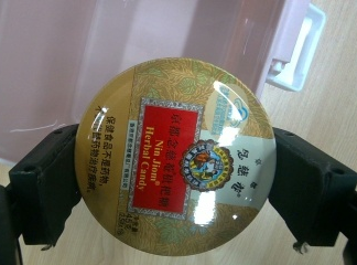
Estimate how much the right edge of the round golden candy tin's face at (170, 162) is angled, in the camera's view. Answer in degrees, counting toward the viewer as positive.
-3
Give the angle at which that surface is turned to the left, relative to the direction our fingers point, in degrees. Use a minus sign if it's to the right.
2
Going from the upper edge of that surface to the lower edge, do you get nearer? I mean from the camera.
no
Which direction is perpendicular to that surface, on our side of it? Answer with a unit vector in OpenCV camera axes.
[0.09, 0.14, -0.99]
